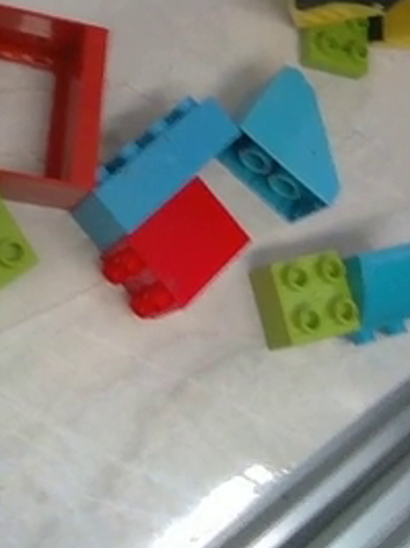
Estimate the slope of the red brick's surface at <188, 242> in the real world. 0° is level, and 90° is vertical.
1°
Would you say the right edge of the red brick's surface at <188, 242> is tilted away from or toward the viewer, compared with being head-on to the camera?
Away
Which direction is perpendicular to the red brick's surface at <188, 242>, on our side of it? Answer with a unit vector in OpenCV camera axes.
[0.42, -0.16, -0.89]
